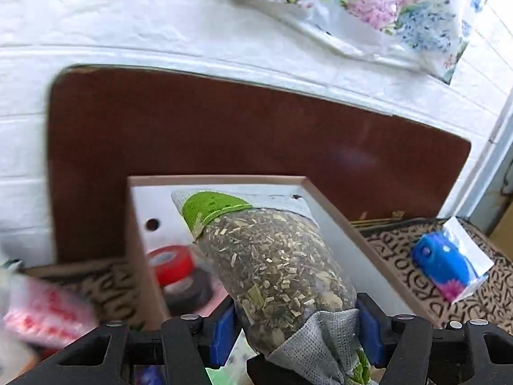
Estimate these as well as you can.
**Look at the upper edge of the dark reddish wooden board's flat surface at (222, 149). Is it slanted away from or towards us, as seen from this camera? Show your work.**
Normal (right, down, forward): x=0.44, y=0.52, z=-0.73
Result: towards us

